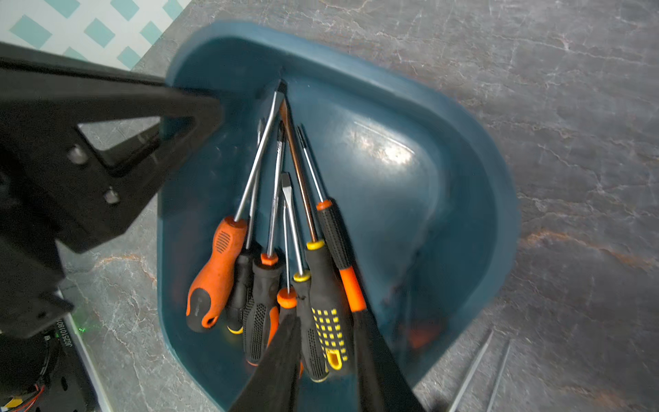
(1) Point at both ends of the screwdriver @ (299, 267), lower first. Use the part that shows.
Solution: (317, 382) and (285, 172)
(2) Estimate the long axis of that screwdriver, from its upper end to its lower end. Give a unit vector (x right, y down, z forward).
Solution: x=0.16, y=0.99, z=0.01
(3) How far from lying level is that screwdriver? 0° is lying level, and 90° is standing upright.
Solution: 17°
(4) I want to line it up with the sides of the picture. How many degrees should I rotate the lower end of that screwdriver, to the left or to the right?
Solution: turn it left by 9°
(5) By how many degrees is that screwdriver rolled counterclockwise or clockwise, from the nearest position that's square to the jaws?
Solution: CCW by 11°
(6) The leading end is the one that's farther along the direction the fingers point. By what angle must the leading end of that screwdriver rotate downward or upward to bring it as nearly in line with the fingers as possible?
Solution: turn it down by 63°
